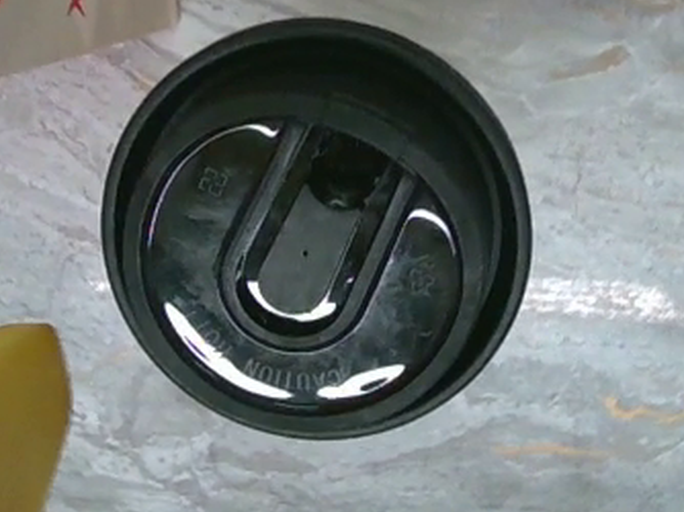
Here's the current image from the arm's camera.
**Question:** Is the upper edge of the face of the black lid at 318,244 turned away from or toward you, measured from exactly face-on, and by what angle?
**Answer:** 23 degrees toward

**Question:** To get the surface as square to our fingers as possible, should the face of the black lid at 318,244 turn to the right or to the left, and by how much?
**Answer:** Turn it 4 degrees right

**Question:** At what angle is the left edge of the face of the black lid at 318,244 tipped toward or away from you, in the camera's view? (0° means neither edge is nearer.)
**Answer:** 10 degrees away

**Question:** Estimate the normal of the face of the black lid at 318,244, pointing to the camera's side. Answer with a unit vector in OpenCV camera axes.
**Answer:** x=-0.13, y=0.40, z=-0.91

